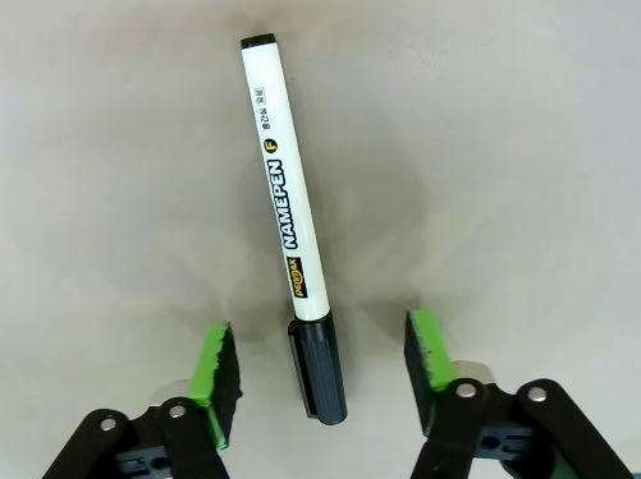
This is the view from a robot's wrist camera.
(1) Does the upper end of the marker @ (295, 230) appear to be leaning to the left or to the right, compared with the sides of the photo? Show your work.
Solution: Ends: upper (260, 35); lower (328, 425)
Result: left
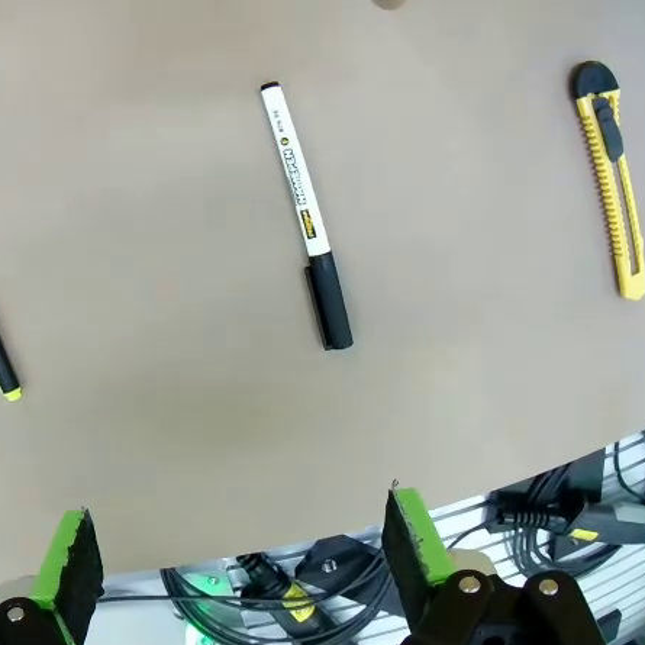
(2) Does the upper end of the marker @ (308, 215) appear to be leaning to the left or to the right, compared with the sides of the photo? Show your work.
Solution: Ends: upper (269, 82); lower (341, 349)
Result: left
